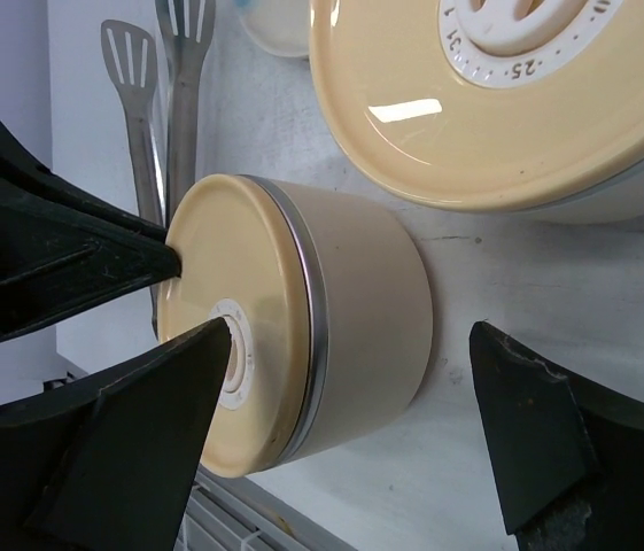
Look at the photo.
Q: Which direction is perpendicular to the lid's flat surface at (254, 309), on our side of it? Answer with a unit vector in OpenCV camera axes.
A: (-0.80, 0.00, -0.60)
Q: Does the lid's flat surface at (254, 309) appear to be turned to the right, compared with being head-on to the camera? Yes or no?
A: no
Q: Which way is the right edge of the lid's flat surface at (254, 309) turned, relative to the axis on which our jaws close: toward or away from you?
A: toward
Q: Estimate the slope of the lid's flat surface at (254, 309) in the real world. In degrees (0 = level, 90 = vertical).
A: 3°
